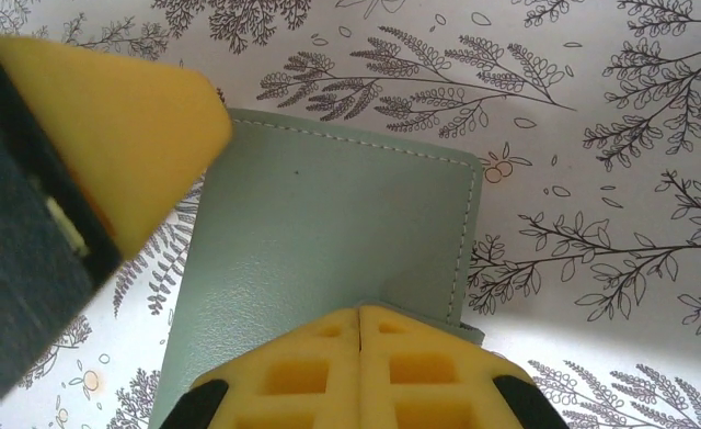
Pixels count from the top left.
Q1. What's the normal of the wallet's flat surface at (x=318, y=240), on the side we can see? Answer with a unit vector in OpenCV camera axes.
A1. [-0.06, 0.06, -1.00]

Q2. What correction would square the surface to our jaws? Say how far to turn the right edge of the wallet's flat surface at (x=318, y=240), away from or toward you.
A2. turn it 3 degrees away from me

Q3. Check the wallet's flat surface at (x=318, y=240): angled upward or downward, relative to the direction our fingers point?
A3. upward

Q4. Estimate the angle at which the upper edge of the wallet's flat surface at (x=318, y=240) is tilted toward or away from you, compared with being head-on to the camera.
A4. 7 degrees toward me

